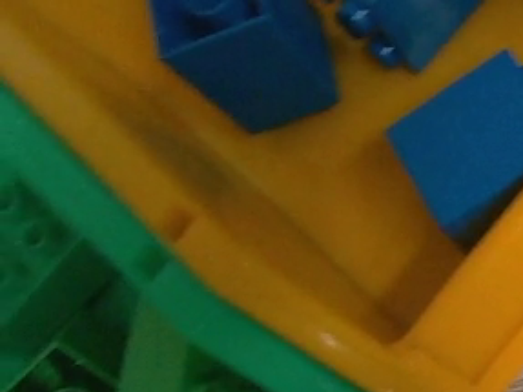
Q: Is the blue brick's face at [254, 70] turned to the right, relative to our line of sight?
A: yes
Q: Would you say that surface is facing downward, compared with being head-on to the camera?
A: yes
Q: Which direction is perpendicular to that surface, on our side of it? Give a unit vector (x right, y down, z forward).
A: x=0.12, y=0.87, z=-0.49
